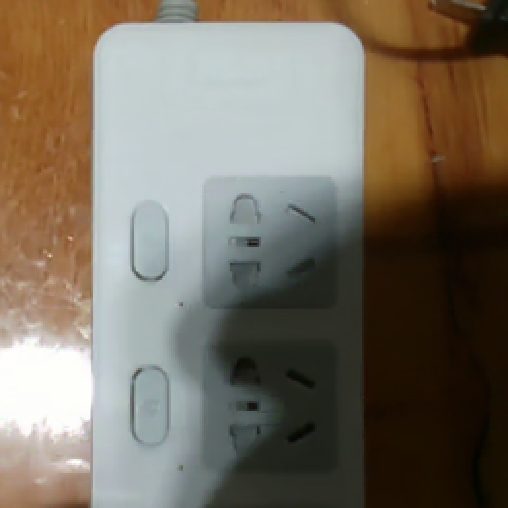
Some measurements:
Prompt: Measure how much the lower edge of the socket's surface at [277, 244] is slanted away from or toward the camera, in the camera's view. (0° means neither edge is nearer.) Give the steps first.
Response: Normal (right, down, forward): [0.16, -0.11, -0.98]
Result: toward by 7°

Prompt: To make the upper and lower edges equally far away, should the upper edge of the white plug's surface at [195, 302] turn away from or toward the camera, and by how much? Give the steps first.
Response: Normal (right, down, forward): [0.16, -0.12, -0.98]
Result: turn it toward the camera by 4°

